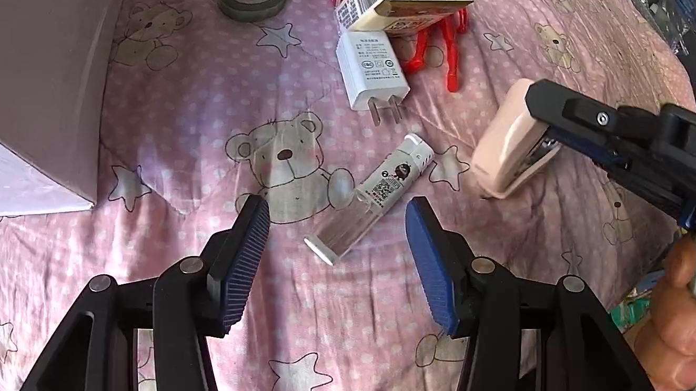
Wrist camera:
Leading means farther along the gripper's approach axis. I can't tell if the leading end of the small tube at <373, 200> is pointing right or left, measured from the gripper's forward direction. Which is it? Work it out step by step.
Ends: upper <425, 143>; lower <318, 256>
Axis, lower to upper (right, down, forward): (0.69, -0.70, 0.21)
Fingers: (-0.04, -0.48, 0.87)
Result: right
